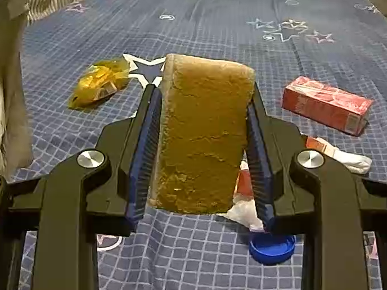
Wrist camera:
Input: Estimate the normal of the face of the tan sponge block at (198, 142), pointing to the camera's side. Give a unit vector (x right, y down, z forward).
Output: (0.08, 0.26, -0.96)
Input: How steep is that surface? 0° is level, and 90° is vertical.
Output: 66°
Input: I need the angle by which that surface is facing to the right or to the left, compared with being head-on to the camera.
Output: to the right by 6°
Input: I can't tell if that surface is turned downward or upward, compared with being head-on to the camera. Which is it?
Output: downward
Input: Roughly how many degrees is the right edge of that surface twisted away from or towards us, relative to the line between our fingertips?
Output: away from us by 6°
